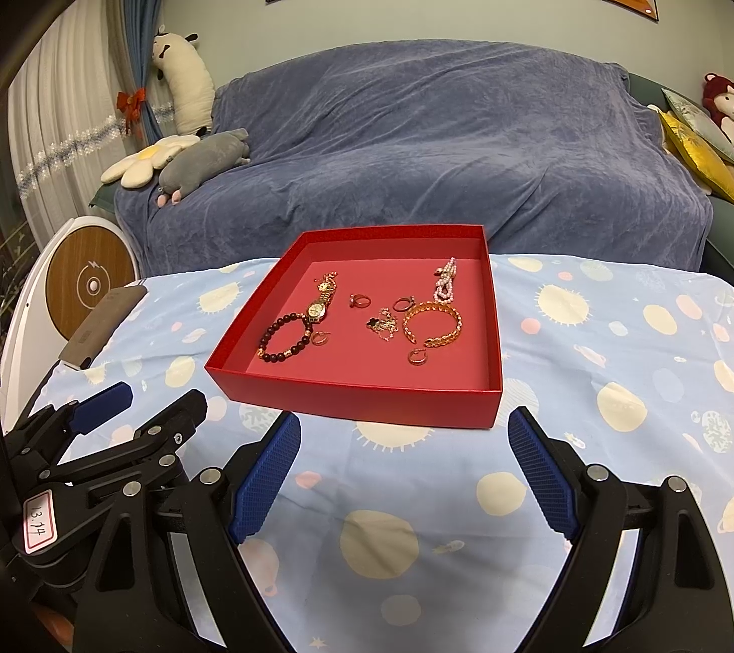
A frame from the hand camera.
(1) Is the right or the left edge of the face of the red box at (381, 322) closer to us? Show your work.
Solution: Normal (right, down, forward): [-0.18, -0.71, -0.68]
Result: the right edge
